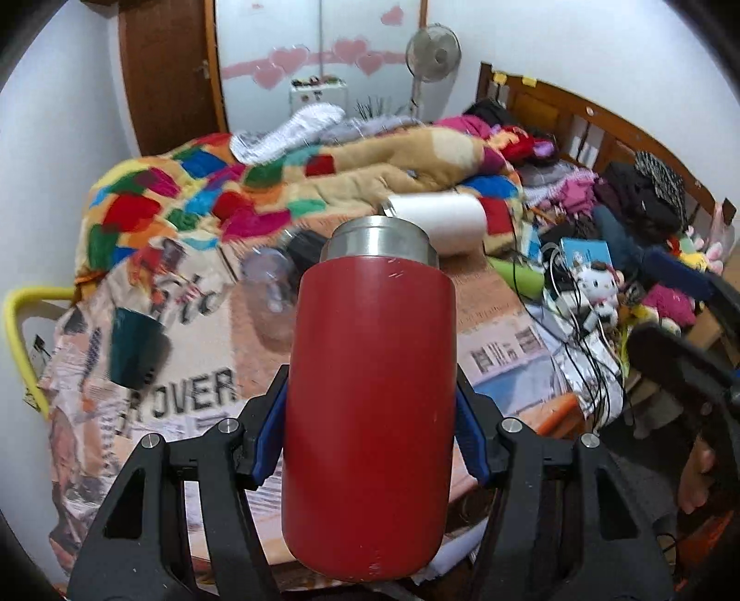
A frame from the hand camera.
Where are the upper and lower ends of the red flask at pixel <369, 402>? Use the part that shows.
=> <382, 216> and <355, 581>
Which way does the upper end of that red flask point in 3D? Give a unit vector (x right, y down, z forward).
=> (0.07, -0.95, 0.32)
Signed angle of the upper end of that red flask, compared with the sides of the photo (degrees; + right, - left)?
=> 4
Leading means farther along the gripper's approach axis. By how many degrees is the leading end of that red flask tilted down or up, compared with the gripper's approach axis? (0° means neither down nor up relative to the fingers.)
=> 56° up.
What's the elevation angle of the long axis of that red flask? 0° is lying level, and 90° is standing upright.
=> 19°.
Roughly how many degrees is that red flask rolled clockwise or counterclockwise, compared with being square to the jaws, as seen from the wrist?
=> 5° clockwise.
